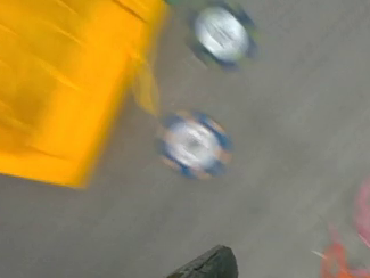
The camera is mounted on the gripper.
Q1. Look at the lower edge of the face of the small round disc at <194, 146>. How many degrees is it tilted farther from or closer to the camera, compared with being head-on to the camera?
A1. closer to the camera by 1 degree

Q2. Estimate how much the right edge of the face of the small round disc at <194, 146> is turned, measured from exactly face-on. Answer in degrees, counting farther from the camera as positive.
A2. -16

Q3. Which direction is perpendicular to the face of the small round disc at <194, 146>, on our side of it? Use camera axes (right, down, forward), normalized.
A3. (-0.29, -0.03, -0.96)

